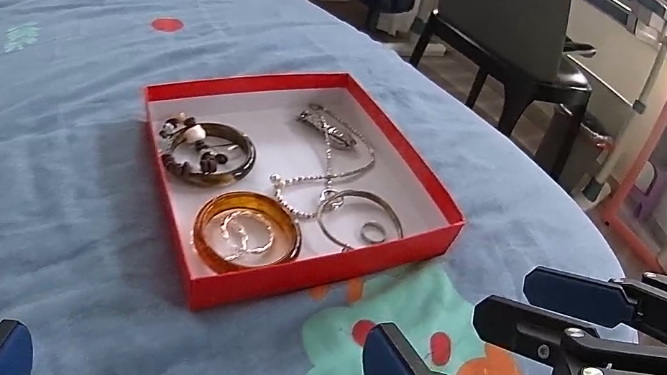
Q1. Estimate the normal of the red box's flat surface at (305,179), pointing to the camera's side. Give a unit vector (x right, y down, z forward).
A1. (0.25, -0.71, -0.65)

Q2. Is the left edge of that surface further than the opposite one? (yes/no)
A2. no

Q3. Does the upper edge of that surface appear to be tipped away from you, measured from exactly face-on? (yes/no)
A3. yes

